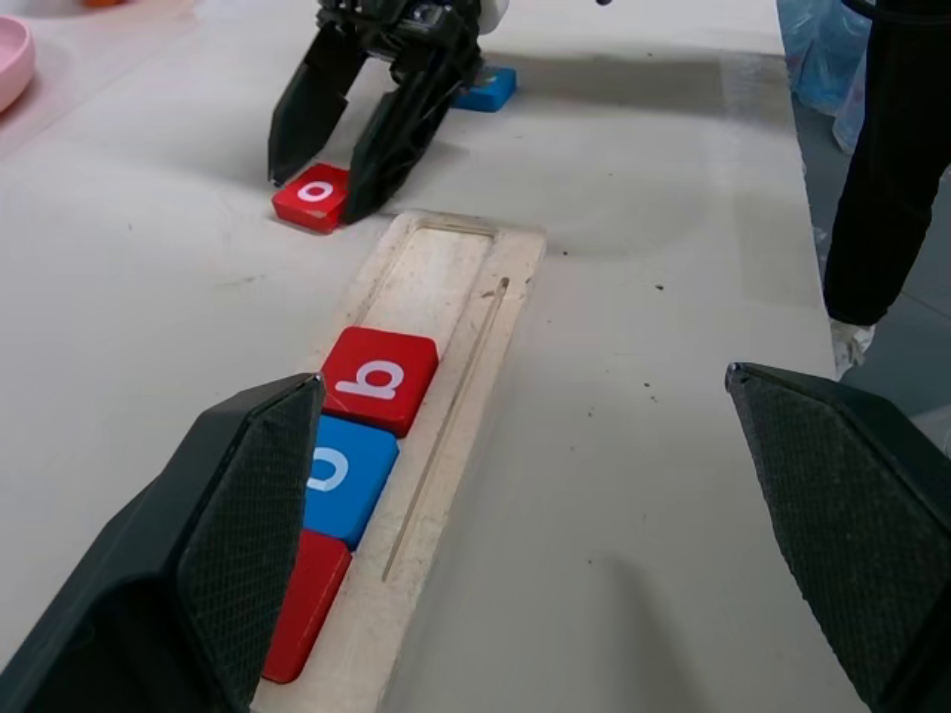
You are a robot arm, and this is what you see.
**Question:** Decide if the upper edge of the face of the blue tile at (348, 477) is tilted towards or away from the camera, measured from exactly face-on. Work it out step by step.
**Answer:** Normal (right, down, forward): x=-0.04, y=-0.65, z=-0.76
Result: Away.

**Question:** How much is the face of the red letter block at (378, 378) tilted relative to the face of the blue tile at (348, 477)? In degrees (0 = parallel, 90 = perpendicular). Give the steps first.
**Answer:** Normal (right, down, forward): x=-0.04, y=-0.67, z=-0.74
Other normal: x=-0.04, y=-0.65, z=-0.76
Result: 2°.

